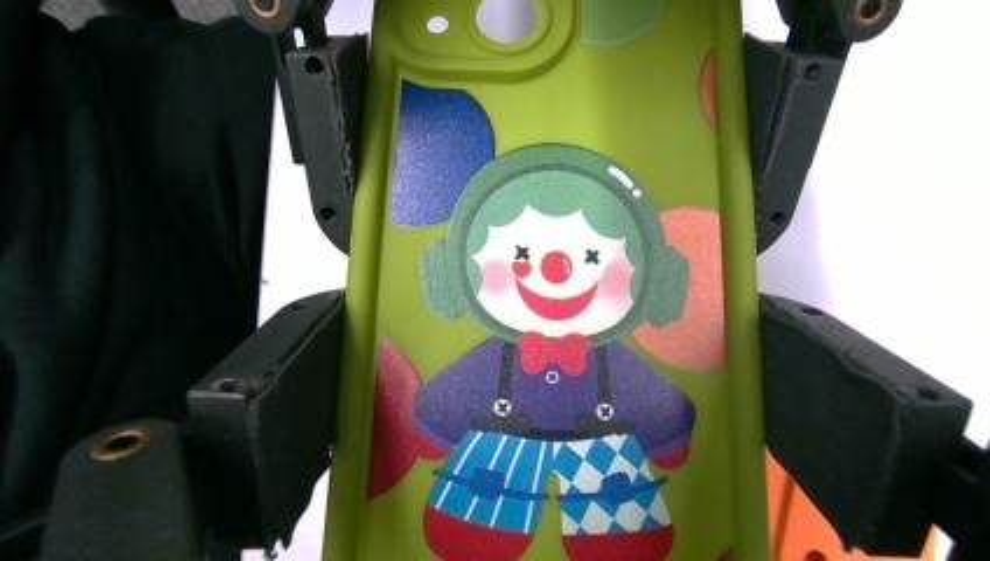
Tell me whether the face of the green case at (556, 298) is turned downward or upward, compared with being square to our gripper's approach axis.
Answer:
up
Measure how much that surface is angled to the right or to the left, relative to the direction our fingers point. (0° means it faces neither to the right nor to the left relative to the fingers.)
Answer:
0°
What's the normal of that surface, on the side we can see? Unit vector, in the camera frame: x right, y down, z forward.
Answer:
(0.00, -0.14, -0.99)
